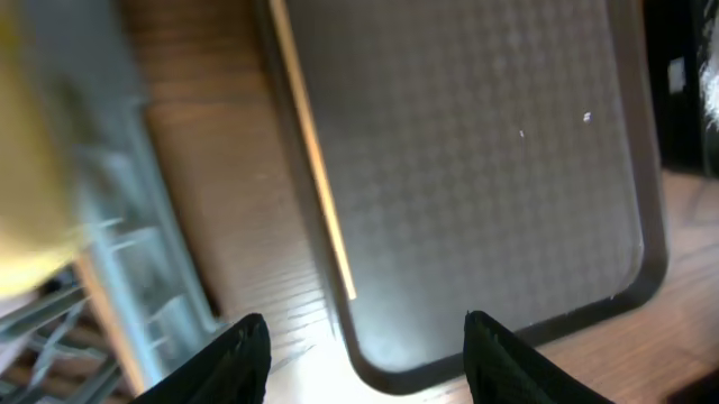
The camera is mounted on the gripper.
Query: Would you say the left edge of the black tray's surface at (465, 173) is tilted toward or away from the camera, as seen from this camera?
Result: toward
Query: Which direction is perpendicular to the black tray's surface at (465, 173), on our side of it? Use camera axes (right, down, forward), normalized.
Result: x=0.20, y=0.07, z=-0.98
